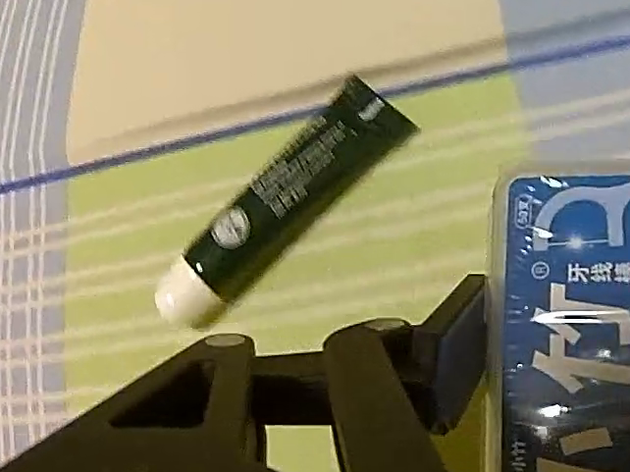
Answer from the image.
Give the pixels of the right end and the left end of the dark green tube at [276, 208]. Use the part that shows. [393, 99] and [166, 321]
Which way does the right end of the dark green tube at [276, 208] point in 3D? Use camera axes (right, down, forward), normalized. [0.72, -0.69, 0.04]
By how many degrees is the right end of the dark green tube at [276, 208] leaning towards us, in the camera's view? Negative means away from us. -2
